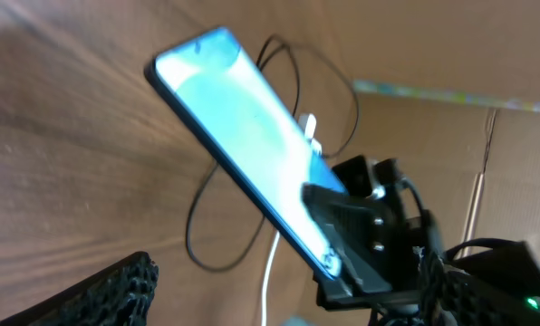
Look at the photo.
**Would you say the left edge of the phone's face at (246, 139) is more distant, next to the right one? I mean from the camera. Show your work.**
Normal (right, down, forward): (0.71, -0.28, -0.65)
Result: nope

